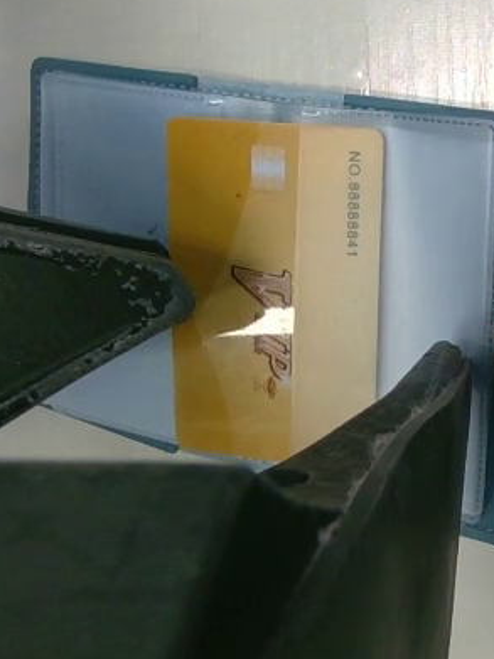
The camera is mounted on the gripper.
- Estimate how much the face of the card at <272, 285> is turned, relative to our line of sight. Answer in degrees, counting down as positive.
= 10
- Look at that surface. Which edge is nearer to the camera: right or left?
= Right.
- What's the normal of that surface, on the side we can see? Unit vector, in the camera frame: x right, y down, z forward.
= (-0.52, 0.21, -0.83)
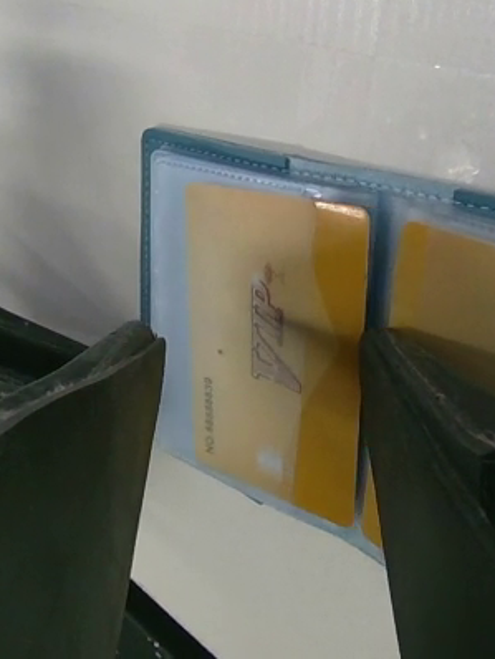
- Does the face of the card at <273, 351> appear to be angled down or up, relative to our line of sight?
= Down.
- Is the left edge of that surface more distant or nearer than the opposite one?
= More distant.
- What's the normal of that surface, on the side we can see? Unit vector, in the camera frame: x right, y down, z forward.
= (-0.64, 0.29, -0.71)
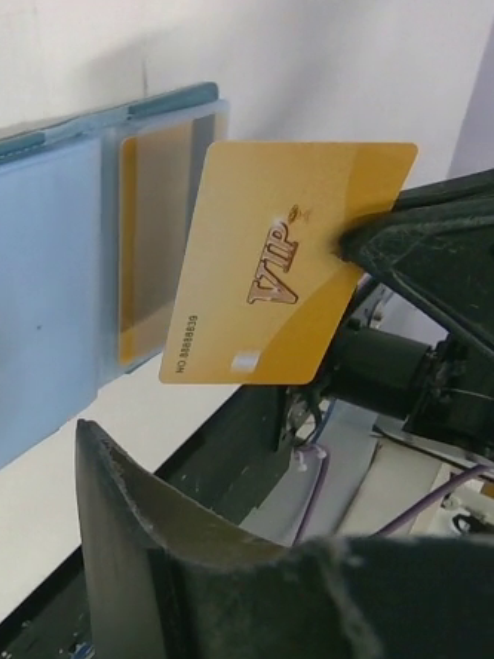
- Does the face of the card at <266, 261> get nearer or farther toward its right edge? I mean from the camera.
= Farther.
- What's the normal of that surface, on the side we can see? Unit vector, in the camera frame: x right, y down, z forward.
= (0.29, 0.61, -0.73)
